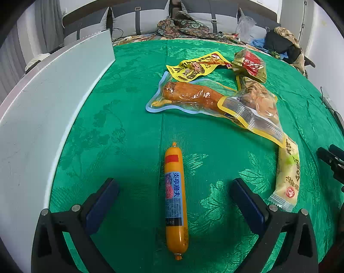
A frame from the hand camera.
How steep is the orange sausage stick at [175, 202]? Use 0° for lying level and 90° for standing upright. 1 degree.
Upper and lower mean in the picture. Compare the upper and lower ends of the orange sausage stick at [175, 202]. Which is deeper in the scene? Upper.
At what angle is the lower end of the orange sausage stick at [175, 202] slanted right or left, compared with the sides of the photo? 3 degrees right.
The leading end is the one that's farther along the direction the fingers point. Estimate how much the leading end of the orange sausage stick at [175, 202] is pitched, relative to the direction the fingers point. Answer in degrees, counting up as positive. 41
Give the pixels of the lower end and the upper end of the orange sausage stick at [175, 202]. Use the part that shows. [178, 260] and [172, 142]
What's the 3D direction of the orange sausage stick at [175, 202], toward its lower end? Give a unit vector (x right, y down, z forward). [0.04, 0.81, -0.58]
